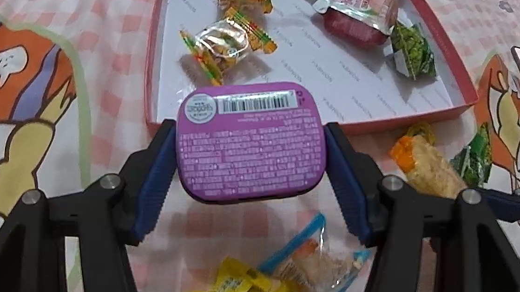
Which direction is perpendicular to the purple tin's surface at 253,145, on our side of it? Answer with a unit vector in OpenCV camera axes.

(0.06, -0.13, -0.99)

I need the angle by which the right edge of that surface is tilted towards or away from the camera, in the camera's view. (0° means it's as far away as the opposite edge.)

2 deg away

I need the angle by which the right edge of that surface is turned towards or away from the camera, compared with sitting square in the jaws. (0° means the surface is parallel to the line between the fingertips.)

0 deg

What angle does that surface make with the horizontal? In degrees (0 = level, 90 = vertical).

18 deg

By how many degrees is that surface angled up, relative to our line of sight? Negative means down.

7

